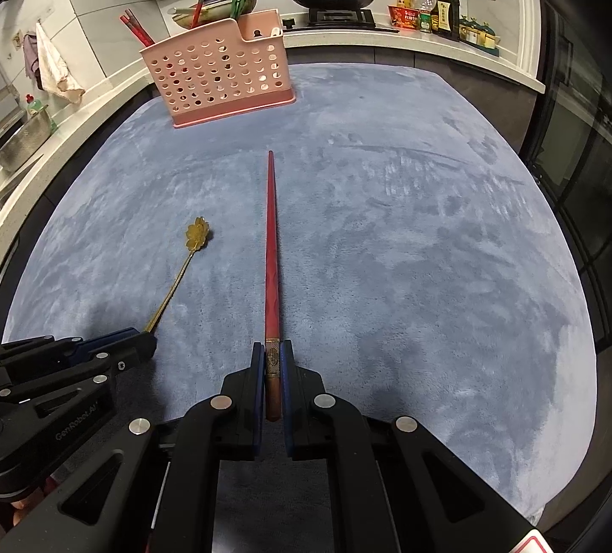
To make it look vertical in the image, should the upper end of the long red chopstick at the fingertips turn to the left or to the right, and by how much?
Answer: turn it to the right by 1 deg
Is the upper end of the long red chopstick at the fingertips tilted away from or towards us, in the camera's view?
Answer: away from us
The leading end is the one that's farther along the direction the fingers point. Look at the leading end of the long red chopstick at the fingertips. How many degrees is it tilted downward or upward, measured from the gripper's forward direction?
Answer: upward by 37 deg
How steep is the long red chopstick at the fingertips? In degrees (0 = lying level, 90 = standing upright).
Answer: 10 deg
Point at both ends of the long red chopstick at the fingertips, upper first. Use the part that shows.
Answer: x=271, y=151 and x=274, y=421
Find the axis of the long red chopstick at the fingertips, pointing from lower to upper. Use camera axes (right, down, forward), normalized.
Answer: [-0.09, -0.76, 0.64]
